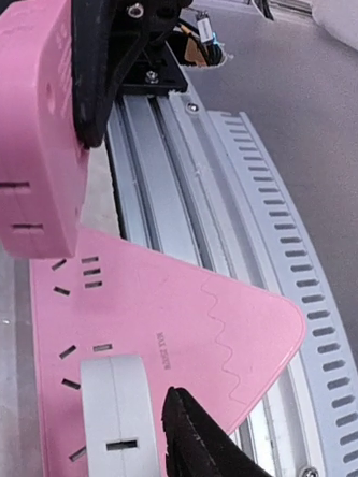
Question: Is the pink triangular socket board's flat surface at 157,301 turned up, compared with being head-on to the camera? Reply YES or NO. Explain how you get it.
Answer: Normal (right, down, forward): x=0.07, y=-0.54, z=-0.84
Result: YES

